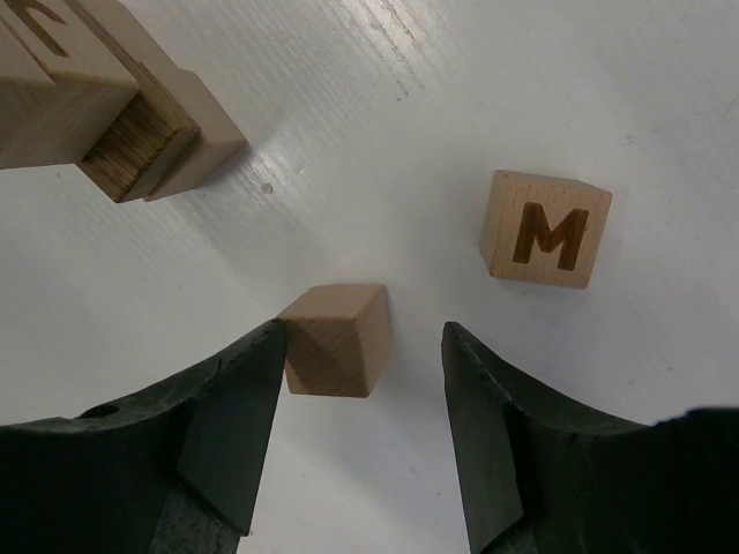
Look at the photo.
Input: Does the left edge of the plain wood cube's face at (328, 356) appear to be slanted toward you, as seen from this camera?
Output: no
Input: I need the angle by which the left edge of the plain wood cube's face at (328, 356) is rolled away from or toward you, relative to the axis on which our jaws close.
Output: 9° away
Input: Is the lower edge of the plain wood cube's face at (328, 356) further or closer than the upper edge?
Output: further
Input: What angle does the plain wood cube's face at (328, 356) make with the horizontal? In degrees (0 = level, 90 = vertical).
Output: 4°
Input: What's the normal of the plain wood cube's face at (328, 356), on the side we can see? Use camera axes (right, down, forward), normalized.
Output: (-0.19, 0.33, -0.93)
